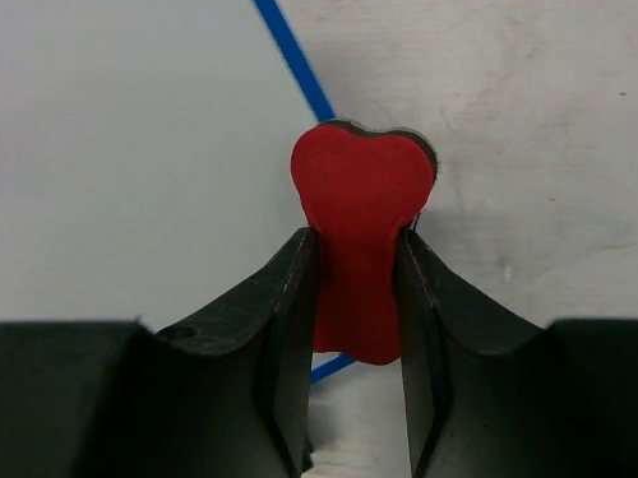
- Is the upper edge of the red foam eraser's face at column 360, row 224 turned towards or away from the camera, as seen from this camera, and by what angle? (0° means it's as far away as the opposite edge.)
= towards by 18 degrees
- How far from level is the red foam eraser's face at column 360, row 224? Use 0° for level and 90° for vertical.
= 28 degrees
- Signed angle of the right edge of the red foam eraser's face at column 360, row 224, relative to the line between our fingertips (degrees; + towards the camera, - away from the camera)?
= 6
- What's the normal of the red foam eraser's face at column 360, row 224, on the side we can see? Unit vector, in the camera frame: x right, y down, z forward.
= (-0.17, 0.33, -0.93)
